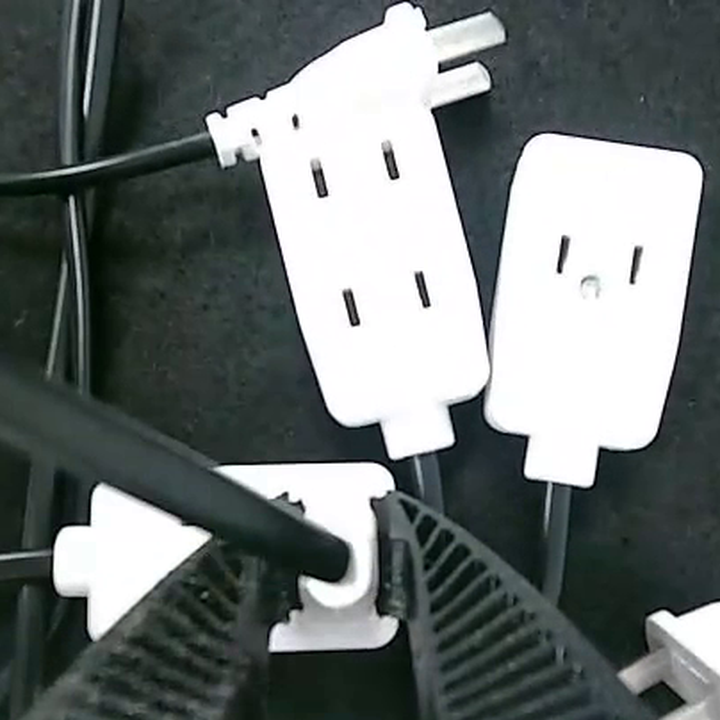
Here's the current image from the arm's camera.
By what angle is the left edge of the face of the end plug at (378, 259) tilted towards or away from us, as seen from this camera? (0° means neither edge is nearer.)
Away from us by 3°.
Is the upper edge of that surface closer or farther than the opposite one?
Farther.
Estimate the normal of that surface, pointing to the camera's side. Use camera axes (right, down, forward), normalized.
[-0.07, -0.08, -0.99]
